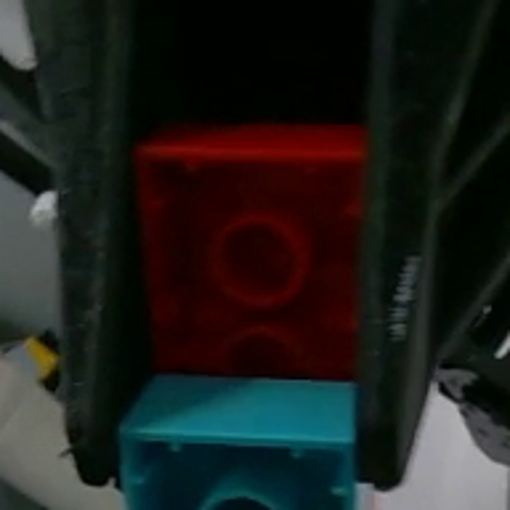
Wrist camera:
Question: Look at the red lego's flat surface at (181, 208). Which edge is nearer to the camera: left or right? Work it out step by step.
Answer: Normal (right, down, forward): x=-0.16, y=0.26, z=-0.95
Result: The right edge.

